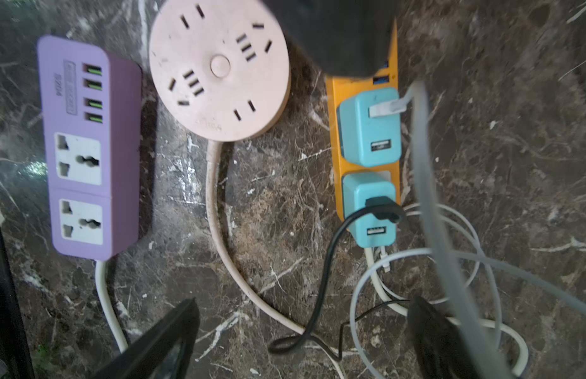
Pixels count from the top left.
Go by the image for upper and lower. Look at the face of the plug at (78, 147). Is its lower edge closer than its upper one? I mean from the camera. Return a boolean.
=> false
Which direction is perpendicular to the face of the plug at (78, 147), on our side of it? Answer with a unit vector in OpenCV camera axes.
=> (-0.02, 0.24, -0.97)
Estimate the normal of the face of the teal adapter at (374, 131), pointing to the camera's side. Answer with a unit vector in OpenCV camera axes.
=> (-0.01, 0.23, -0.97)
